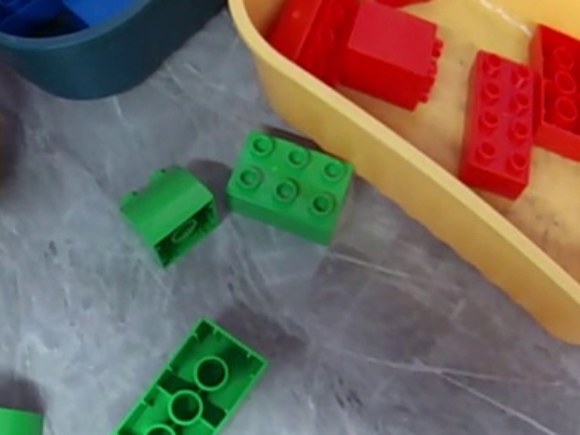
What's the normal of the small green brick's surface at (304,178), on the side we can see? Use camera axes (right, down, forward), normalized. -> x=0.02, y=-0.35, z=-0.94
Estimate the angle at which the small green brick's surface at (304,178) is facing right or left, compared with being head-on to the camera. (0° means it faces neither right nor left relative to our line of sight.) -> Right by 2 degrees.
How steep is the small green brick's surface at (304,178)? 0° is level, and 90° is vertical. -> 2 degrees.
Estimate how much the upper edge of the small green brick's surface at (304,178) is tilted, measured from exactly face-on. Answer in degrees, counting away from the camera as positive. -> 24
